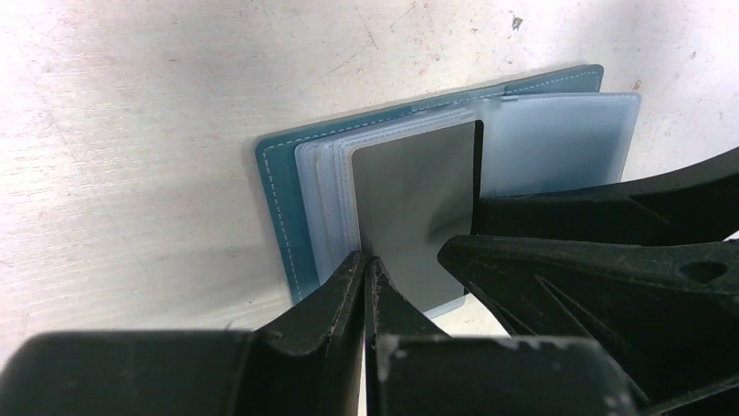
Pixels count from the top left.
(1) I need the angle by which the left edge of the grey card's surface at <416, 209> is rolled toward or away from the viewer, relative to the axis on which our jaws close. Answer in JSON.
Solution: {"direction": "toward", "degrees": 26}
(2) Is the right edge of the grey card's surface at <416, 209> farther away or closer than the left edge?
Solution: farther away
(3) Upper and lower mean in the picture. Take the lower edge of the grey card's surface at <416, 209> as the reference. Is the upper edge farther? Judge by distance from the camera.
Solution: nope
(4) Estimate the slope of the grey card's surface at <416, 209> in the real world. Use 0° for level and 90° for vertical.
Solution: 2 degrees
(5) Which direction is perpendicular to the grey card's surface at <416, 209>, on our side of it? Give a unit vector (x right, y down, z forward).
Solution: x=0.41, y=0.40, z=-0.82
